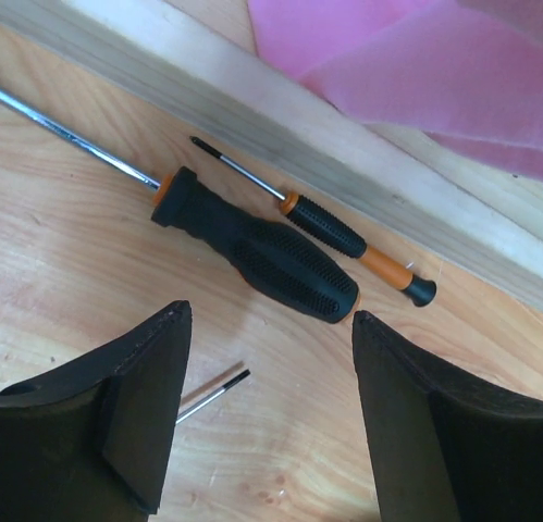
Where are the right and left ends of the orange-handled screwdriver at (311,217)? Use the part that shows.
(432,299) and (191,136)

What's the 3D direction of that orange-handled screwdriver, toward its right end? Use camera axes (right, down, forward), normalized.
[0.81, 0.49, 0.32]

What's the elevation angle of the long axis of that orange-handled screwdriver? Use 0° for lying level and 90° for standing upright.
3 degrees

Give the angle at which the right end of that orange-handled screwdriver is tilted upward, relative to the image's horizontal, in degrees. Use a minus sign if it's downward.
-34

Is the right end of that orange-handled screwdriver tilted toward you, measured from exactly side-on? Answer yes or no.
No

